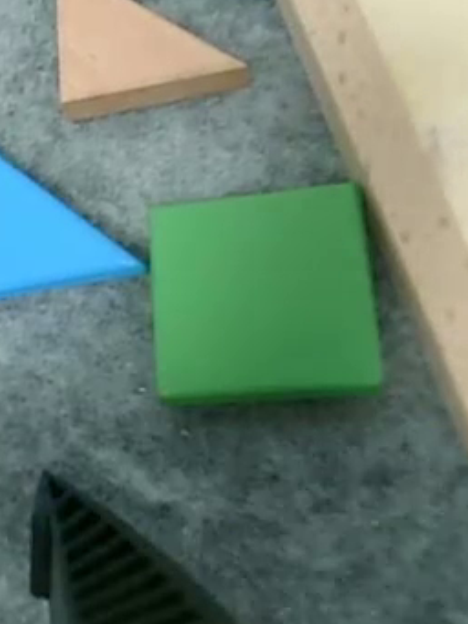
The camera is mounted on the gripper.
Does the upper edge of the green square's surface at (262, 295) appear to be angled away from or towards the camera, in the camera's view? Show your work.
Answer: Normal (right, down, forward): (0.00, -0.28, -0.96)
Result: away
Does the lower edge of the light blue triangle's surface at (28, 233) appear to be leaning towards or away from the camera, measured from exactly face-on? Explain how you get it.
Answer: Normal (right, down, forward): (0.03, -0.26, -0.96)
Result: towards
